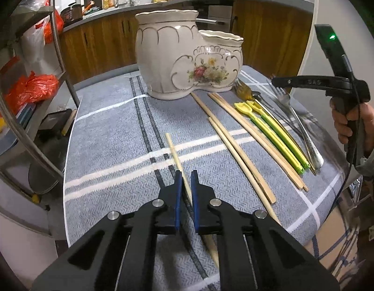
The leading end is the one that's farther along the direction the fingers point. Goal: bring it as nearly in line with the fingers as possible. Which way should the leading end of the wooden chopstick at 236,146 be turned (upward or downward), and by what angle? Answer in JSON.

{"turn": "down", "degrees": 35}

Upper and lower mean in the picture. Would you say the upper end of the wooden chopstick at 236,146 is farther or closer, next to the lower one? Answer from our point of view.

farther

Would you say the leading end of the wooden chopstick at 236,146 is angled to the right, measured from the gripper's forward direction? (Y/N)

N

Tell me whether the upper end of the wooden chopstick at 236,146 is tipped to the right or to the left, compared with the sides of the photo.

left

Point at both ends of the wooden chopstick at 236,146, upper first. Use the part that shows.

191,92 and 275,202

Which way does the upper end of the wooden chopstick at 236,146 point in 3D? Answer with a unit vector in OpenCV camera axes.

(-0.41, -0.73, 0.55)

